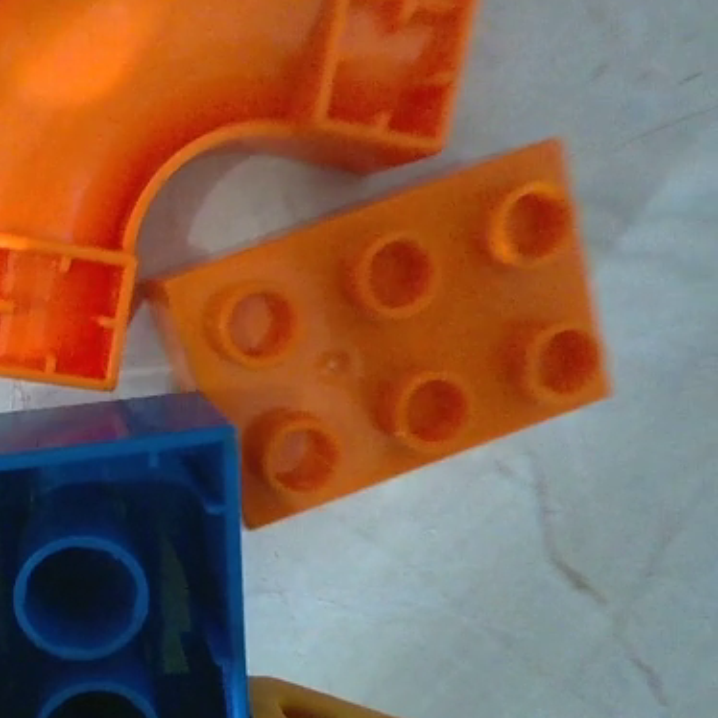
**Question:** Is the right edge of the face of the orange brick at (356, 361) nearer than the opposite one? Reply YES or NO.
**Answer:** NO

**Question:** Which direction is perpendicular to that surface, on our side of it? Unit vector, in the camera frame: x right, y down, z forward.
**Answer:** (0.40, 0.09, -0.91)

